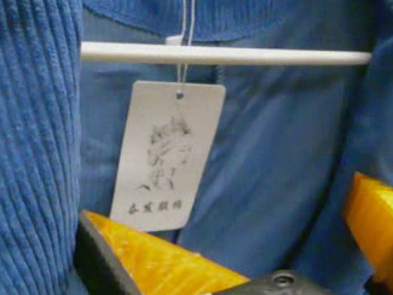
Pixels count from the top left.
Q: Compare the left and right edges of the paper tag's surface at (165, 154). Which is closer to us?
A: the left edge
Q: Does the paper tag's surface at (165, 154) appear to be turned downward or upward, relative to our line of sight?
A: downward
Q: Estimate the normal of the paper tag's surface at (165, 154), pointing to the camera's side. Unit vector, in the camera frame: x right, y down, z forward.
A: (0.50, 0.42, -0.76)
